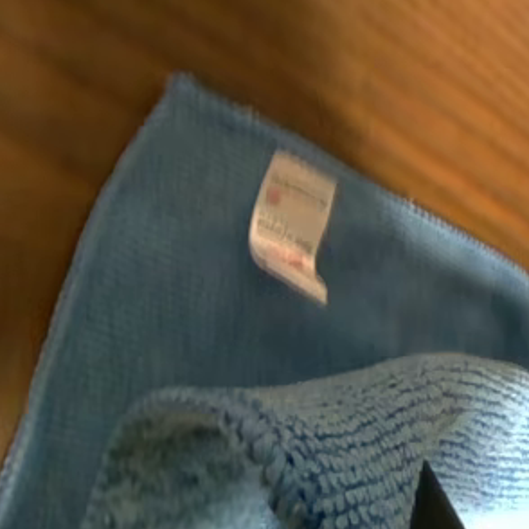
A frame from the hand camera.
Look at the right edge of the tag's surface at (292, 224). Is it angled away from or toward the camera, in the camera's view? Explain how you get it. Normal (right, down, forward): (0.50, 0.04, -0.87)
Result: away
